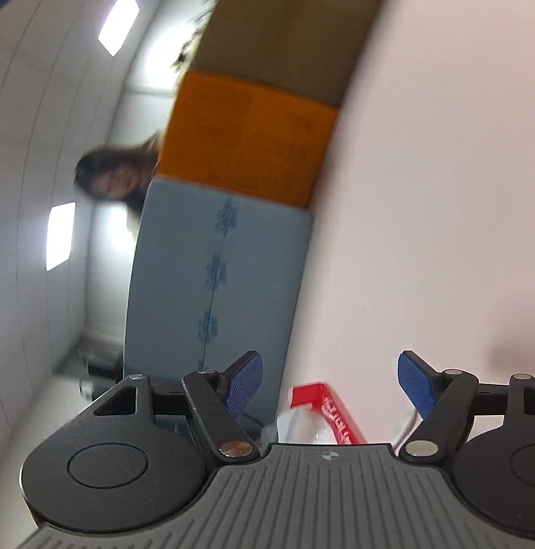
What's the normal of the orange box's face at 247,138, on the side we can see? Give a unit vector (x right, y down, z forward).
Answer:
x=0.09, y=0.39, z=-0.92
